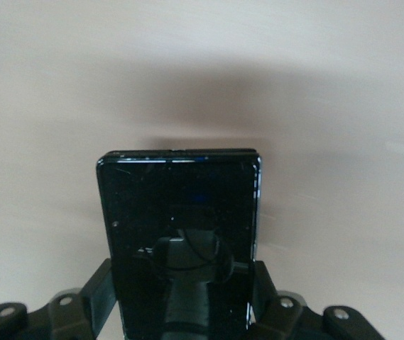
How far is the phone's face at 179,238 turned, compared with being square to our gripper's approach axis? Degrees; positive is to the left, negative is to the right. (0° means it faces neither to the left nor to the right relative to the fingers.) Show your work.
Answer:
Normal (right, down, forward): [-0.04, 0.31, -0.95]
Fingers: [0.00, -0.11, 0.99]
Result: 3
